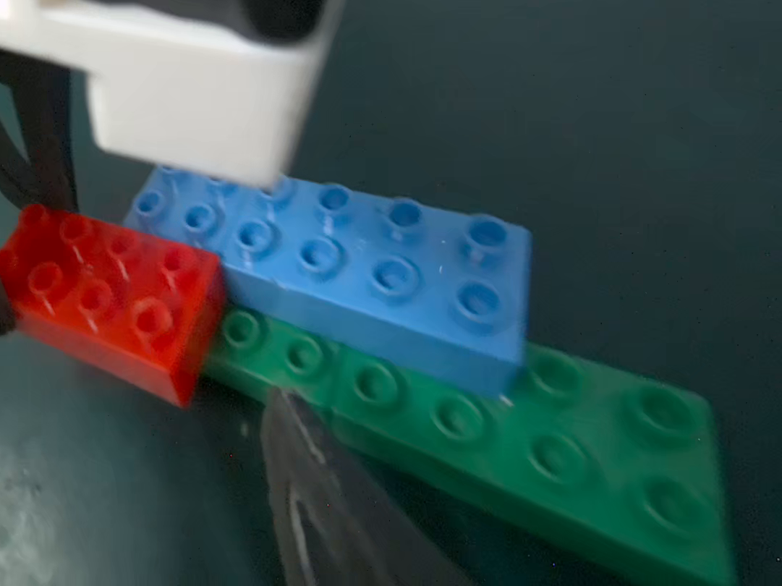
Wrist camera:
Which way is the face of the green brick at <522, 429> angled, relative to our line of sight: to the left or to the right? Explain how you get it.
Normal (right, down, forward): x=0.14, y=-0.40, z=-0.91
Result: Right
